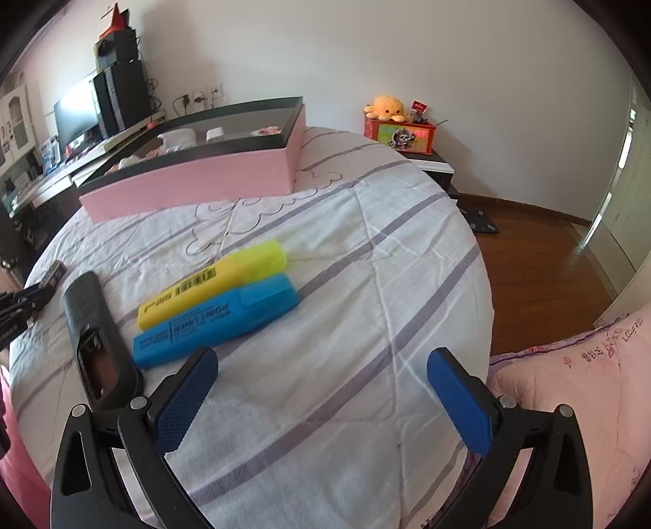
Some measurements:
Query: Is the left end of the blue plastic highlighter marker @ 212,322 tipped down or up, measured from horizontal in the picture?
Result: down
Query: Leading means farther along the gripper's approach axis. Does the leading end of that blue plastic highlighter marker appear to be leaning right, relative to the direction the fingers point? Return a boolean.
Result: true
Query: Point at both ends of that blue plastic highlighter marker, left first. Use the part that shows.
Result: 132,355 and 295,289
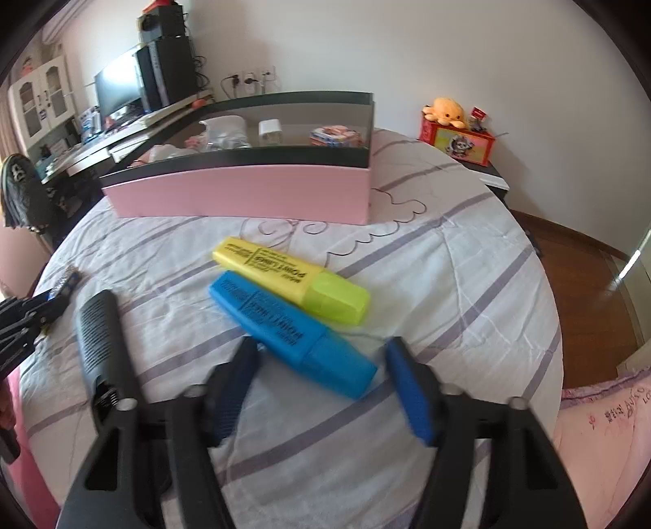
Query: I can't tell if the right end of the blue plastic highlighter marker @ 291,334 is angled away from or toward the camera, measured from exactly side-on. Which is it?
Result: toward the camera
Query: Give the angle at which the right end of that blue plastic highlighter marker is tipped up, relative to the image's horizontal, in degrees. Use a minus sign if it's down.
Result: -37
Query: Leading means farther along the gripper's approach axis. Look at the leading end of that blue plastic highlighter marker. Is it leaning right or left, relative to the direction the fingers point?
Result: left
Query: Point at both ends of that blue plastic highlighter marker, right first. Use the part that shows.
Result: 367,387 and 218,275
